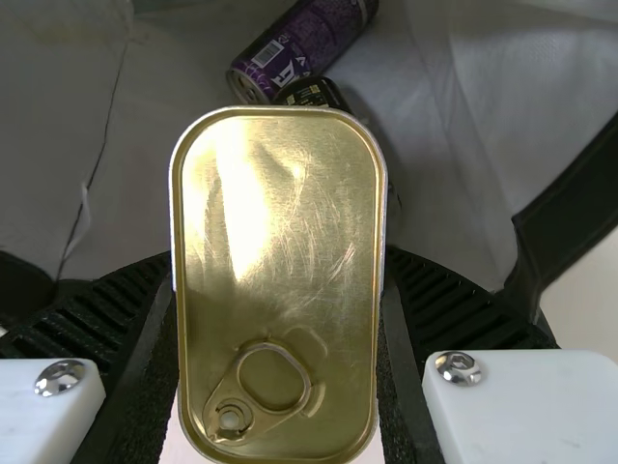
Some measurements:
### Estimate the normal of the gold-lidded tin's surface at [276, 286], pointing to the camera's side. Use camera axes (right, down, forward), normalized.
[0.00, 0.05, -1.00]

